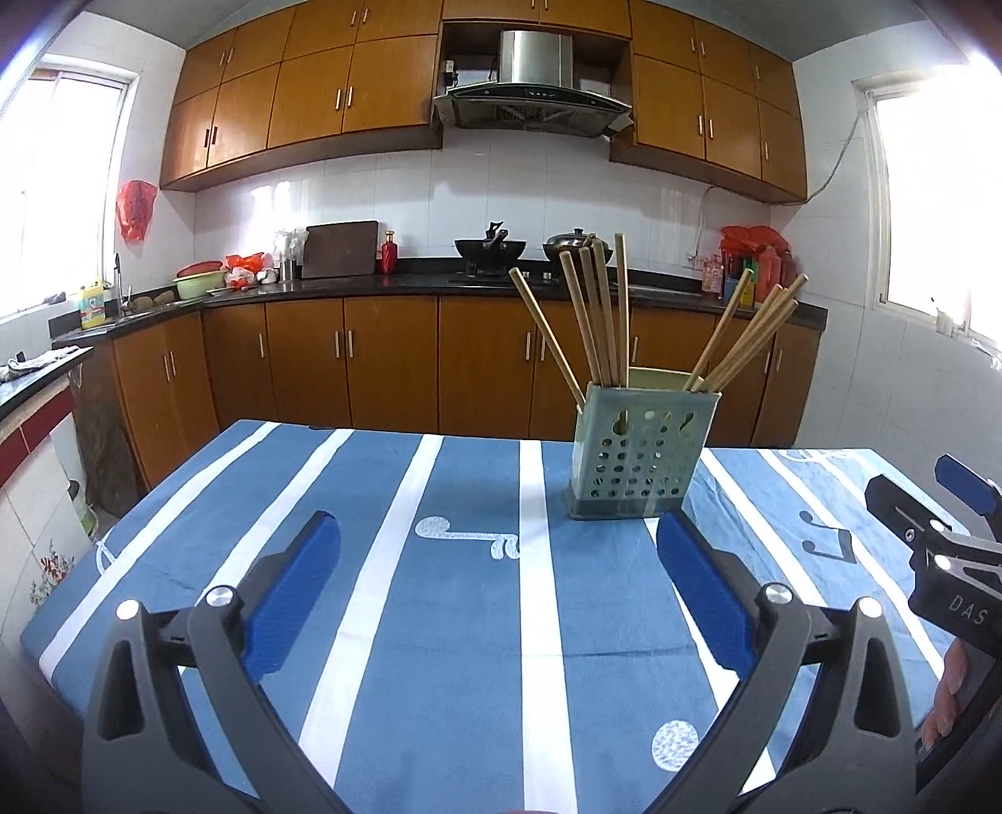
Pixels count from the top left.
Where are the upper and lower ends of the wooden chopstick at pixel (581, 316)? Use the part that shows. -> (563, 251) and (598, 382)
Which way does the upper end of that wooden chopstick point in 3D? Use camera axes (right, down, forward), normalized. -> x=-0.33, y=-0.71, z=-0.62
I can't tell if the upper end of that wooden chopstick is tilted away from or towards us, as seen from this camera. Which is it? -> towards
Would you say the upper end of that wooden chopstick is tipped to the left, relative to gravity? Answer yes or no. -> yes
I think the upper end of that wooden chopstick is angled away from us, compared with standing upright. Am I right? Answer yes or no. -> no
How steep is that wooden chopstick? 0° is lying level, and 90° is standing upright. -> 60°
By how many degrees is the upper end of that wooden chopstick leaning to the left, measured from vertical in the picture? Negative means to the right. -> 15
